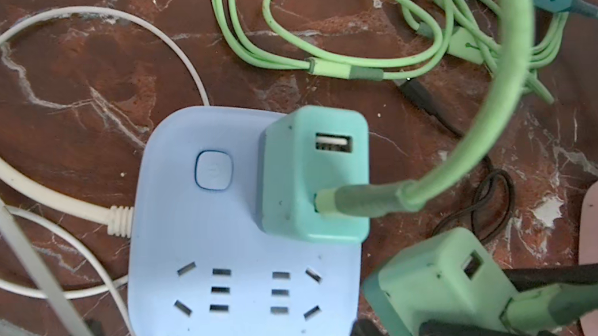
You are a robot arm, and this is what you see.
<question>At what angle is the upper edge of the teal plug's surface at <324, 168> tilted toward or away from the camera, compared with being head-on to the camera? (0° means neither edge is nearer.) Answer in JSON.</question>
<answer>{"direction": "away", "degrees": 7}</answer>
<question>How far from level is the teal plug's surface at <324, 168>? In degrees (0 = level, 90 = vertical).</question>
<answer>3 degrees</answer>
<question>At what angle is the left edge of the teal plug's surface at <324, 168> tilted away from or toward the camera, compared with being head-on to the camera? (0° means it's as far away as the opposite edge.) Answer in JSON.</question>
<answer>{"direction": "toward", "degrees": 24}</answer>
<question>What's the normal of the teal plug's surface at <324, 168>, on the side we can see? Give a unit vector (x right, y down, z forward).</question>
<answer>x=0.34, y=-0.11, z=-0.93</answer>
